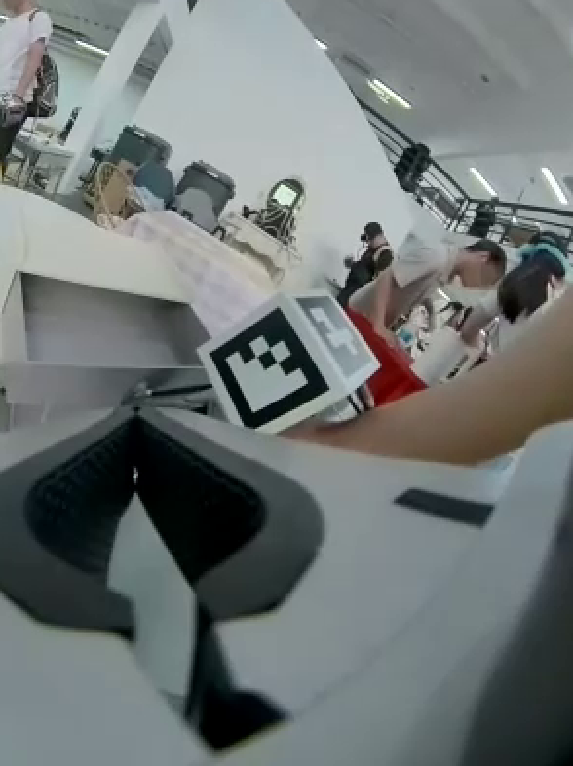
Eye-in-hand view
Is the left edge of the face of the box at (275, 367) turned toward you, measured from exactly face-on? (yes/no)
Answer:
no
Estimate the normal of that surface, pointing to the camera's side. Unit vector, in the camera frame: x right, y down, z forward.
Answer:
[-0.23, 0.05, -0.97]
